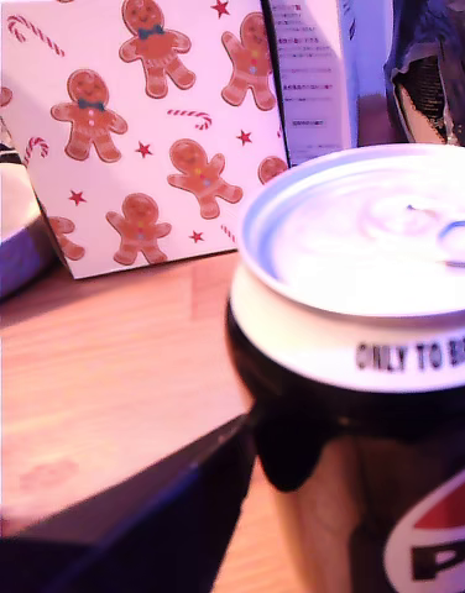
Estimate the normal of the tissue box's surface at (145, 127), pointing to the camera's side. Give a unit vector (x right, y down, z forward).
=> x=0.08, y=0.57, z=-0.82
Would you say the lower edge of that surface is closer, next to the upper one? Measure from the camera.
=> no
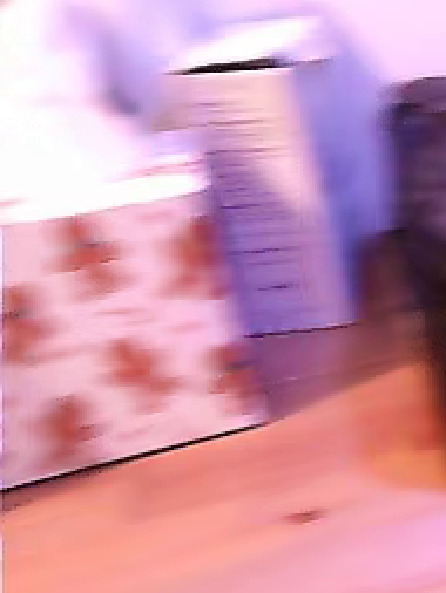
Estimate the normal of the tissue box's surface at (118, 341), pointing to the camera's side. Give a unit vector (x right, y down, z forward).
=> x=0.07, y=0.41, z=-0.91
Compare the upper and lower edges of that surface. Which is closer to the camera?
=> the upper edge
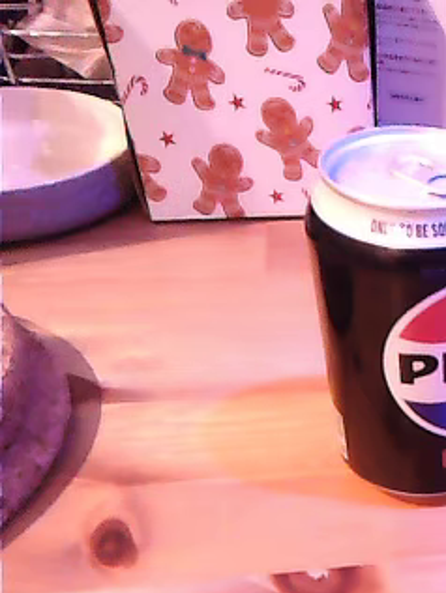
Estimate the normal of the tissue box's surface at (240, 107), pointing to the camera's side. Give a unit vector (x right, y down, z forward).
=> x=-0.05, y=0.53, z=-0.85
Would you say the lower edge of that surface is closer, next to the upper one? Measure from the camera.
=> no
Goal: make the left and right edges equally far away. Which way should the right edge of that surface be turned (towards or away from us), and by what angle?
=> turn it 3° away from us
